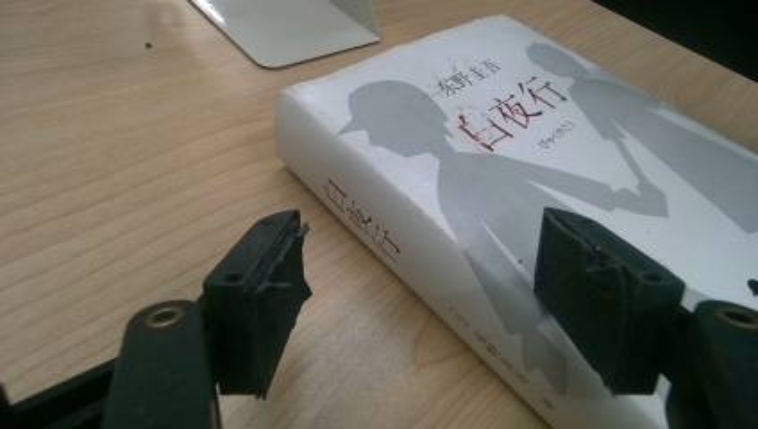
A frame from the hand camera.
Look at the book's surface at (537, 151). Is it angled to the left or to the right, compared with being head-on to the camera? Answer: right
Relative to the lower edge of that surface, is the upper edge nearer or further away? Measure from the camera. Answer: further away
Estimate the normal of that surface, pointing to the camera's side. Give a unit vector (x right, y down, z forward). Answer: (0.18, -0.59, -0.78)
